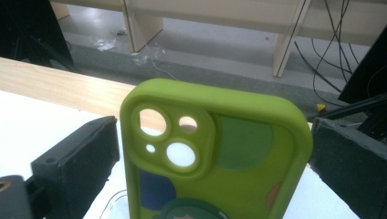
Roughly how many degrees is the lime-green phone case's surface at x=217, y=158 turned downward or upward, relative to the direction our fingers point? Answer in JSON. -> {"direction": "down", "degrees": 8}
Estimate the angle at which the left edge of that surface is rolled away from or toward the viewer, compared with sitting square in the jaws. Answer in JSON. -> {"direction": "away", "degrees": 11}
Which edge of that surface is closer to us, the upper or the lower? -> upper
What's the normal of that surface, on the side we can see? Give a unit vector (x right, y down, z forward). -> (-0.19, 0.42, -0.89)
